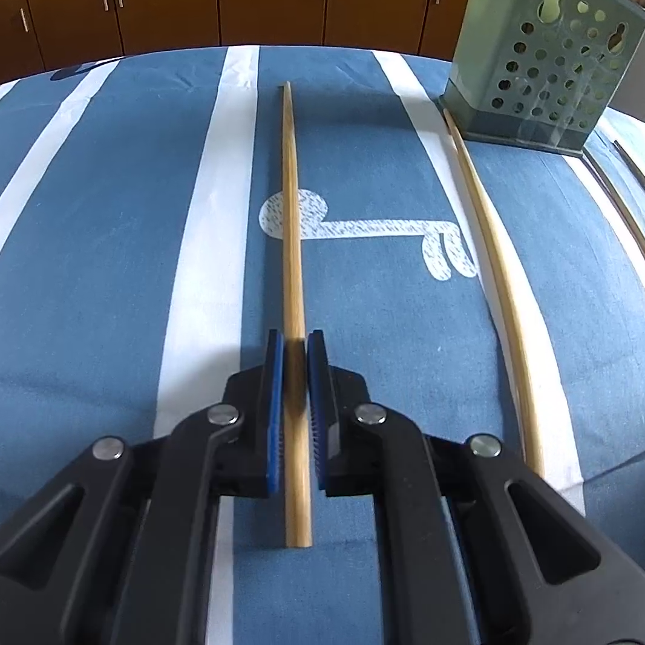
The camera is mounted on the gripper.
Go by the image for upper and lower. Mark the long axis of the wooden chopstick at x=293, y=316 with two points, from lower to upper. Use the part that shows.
x=299, y=547 and x=287, y=81
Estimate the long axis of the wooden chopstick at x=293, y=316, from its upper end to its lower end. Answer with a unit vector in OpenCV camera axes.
(0.07, 0.88, -0.48)
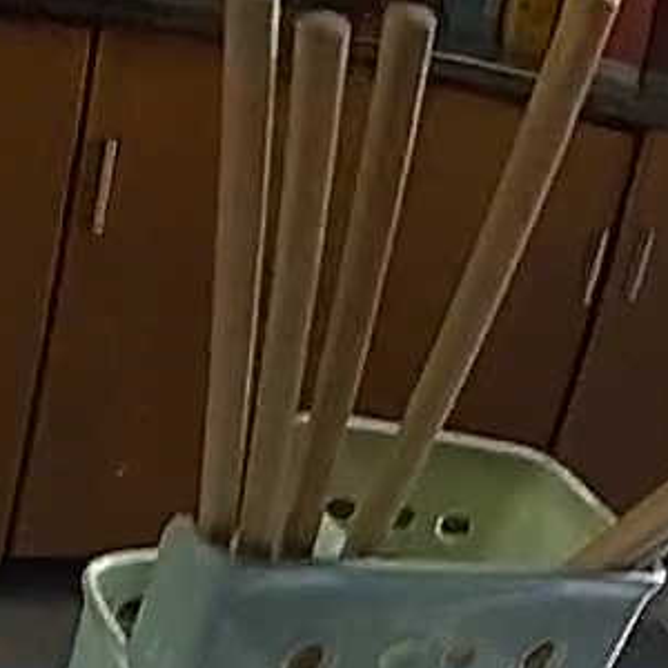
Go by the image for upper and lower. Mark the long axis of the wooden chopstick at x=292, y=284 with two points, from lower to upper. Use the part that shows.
x=250, y=556 and x=320, y=12
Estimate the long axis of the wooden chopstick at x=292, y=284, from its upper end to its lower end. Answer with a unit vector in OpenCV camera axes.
(-0.14, 0.67, 0.73)
